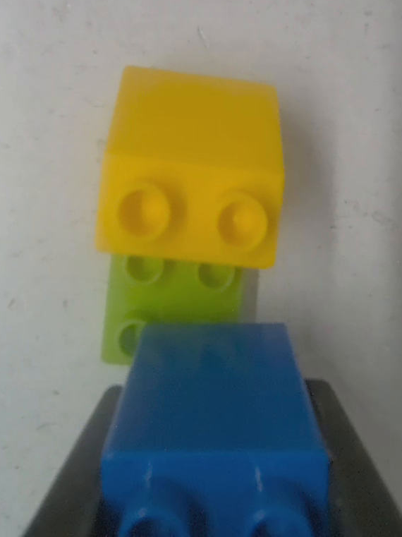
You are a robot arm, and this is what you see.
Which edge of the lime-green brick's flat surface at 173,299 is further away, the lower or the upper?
The lower edge

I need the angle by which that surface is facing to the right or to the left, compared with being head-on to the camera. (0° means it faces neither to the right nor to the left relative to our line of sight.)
To the right by 2 deg

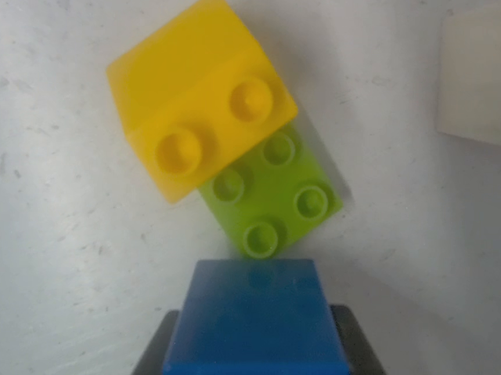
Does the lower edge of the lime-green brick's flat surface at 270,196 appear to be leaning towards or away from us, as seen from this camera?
Away from us

